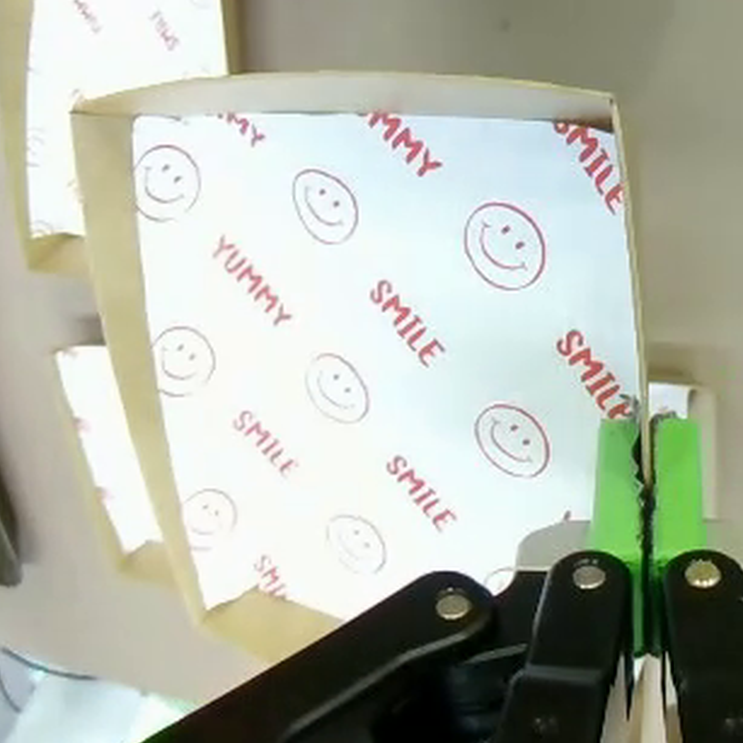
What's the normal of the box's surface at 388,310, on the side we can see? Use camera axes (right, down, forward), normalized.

(-0.51, 0.39, -0.77)

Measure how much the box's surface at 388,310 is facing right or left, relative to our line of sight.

Left by 32°

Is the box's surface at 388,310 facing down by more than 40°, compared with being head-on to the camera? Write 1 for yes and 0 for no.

0

